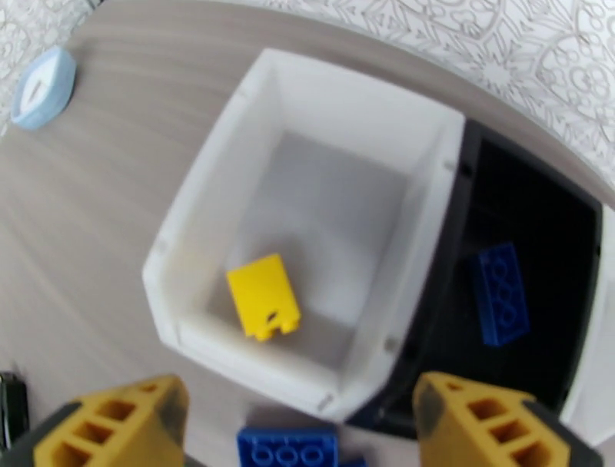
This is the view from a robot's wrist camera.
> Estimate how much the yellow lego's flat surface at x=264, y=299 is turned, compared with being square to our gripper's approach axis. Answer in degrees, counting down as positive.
-40
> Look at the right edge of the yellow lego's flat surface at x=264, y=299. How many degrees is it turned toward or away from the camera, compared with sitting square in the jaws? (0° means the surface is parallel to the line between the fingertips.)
3 deg toward the camera
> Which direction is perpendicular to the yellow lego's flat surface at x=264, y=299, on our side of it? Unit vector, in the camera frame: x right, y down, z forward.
[-0.04, -0.23, -0.97]
